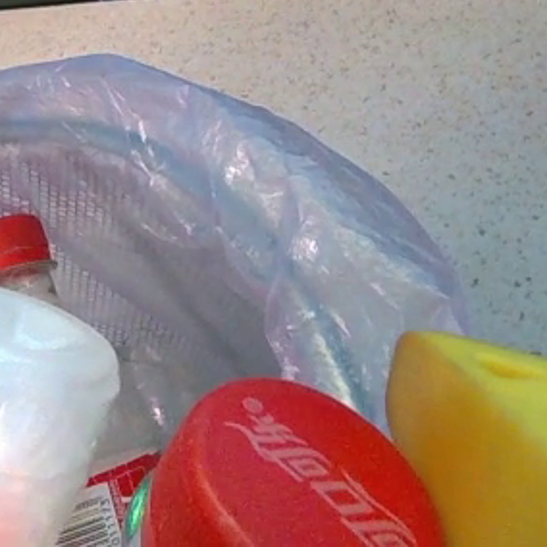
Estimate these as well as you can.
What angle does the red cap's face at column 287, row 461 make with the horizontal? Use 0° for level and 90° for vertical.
44 degrees

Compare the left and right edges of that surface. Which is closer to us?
the left edge

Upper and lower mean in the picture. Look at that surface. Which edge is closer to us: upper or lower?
the lower edge

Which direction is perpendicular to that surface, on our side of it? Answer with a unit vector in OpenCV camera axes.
x=0.20, y=-0.85, z=-0.49

